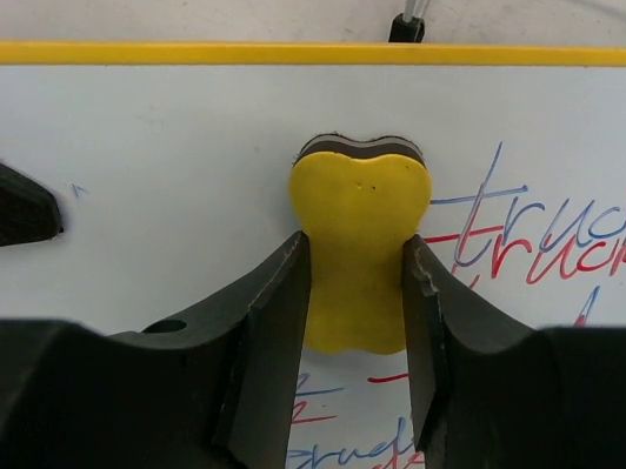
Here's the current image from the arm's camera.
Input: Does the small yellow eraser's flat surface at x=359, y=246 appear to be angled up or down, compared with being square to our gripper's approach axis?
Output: Up.
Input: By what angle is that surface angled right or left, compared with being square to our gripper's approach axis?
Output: 1 degree right.
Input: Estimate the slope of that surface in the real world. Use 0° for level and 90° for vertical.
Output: 31 degrees.
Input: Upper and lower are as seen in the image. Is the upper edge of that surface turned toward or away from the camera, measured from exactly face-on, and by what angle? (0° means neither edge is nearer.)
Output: 31 degrees toward.
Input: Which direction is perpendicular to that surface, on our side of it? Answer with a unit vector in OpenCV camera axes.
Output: [-0.11, 0.49, -0.86]
